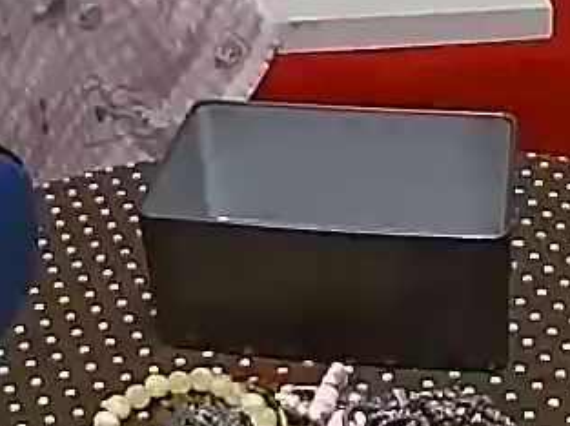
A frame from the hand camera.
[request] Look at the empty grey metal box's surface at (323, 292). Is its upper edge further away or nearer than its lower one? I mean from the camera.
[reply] nearer
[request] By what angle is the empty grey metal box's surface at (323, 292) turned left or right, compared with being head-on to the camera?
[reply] 12 degrees left
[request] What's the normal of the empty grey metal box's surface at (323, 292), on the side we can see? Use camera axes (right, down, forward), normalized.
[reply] x=-0.20, y=0.57, z=-0.79
